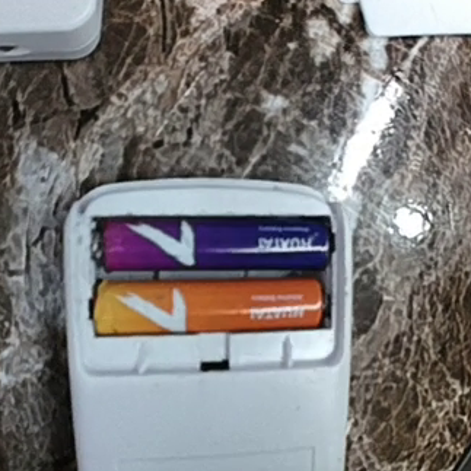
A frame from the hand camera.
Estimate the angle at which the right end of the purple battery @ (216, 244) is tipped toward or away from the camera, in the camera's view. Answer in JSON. {"direction": "away", "degrees": 10}
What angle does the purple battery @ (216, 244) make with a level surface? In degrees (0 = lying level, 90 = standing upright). 0 deg.
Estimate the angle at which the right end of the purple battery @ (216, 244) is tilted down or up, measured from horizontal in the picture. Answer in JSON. {"direction": "up", "degrees": 1}
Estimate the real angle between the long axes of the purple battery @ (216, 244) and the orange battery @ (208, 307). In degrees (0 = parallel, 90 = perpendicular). 1 deg.
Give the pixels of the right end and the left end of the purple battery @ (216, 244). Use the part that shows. (330, 242) and (103, 247)
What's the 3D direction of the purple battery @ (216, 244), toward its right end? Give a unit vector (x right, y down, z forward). (0.98, -0.02, 0.21)
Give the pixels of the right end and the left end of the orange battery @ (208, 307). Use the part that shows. (323, 301) and (93, 311)
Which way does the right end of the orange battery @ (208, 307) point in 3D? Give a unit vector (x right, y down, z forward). (0.98, -0.02, 0.22)
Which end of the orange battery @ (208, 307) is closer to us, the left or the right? Left.
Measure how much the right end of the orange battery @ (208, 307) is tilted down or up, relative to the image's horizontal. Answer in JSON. {"direction": "up", "degrees": 2}
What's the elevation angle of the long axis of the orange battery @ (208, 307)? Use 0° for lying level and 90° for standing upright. 0 deg.
